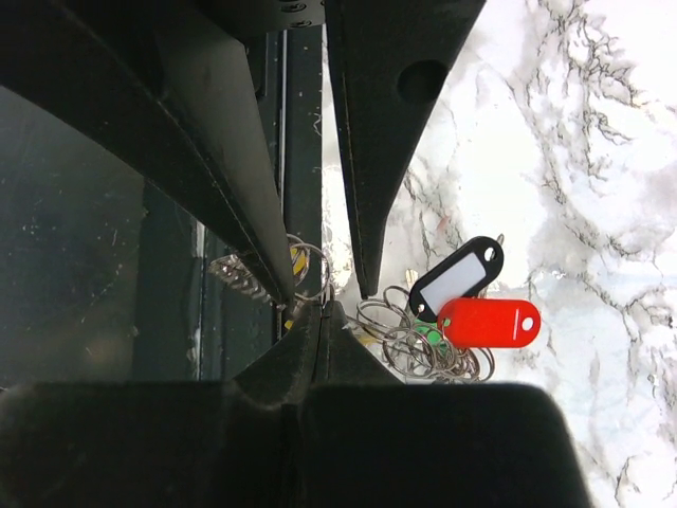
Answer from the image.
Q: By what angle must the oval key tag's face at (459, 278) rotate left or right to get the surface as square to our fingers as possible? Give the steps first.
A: Normal (right, down, forward): (0.07, 0.08, -0.99)
Fingers: (0.00, -0.76, 0.65)
Result: turn it 7° left
